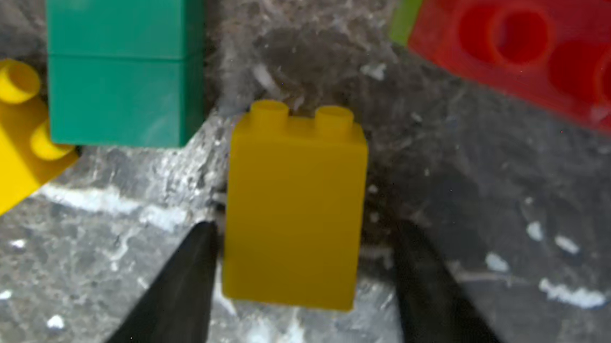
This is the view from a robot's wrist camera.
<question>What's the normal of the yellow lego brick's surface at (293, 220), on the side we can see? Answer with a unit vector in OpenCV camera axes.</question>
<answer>(-0.06, 0.36, -0.93)</answer>
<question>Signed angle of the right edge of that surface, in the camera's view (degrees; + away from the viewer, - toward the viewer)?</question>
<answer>-6</answer>
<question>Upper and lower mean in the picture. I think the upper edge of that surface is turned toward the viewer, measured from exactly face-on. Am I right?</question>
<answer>yes</answer>
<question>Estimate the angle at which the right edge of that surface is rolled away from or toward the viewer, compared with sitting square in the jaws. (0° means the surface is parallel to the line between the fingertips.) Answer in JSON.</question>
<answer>{"direction": "toward", "degrees": 4}</answer>
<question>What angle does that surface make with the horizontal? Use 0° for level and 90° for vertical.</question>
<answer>5 degrees</answer>
